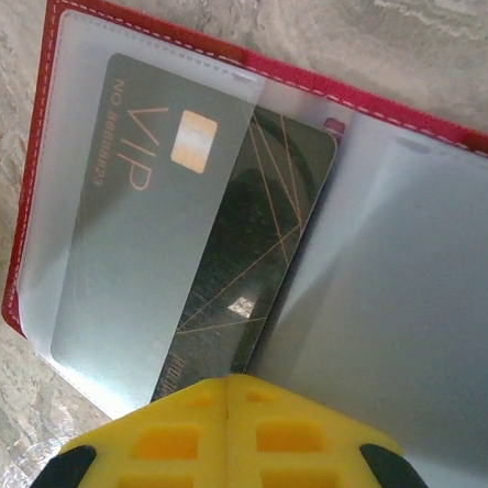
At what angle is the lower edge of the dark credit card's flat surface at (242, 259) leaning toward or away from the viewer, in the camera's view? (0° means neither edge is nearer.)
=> Away from the viewer by 14°
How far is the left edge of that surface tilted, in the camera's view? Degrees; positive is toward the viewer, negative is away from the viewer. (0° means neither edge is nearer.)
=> -27
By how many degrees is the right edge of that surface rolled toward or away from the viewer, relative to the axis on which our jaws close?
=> Toward the viewer by 29°
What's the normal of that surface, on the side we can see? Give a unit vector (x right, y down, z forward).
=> (-0.44, 0.18, -0.88)
